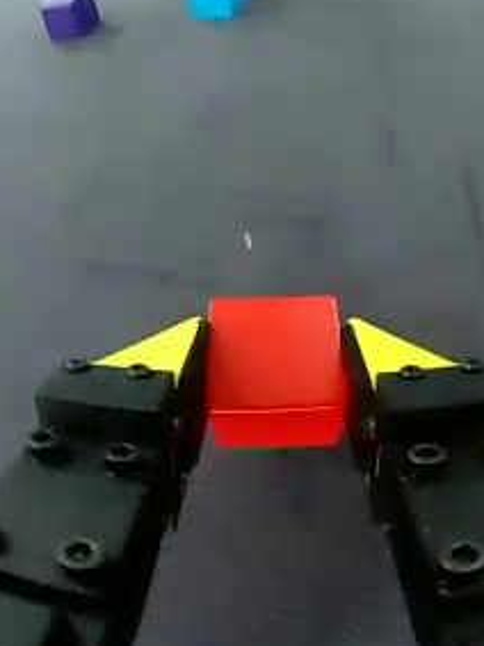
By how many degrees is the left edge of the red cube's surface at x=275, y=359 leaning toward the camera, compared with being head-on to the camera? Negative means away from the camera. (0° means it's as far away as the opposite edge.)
-4

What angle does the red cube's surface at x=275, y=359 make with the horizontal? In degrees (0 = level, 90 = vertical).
6 degrees

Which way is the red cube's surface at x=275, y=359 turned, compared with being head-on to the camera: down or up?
Up

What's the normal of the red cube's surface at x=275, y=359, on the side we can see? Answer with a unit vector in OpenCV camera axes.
[-0.11, -0.57, -0.82]

